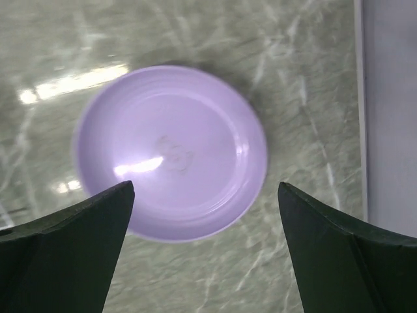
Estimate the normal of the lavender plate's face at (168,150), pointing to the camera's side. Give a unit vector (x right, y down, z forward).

(-0.01, 0.41, -0.91)

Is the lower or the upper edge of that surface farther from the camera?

lower

